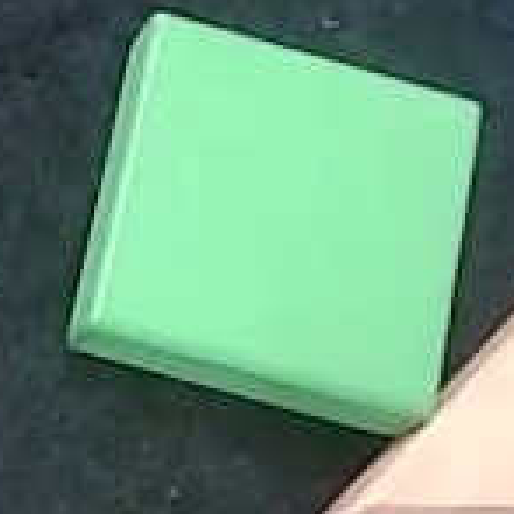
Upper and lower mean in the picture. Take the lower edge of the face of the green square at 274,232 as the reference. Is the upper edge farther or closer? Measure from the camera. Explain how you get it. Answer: Normal (right, down, forward): (0.36, -0.29, -0.89)
Result: Farther.
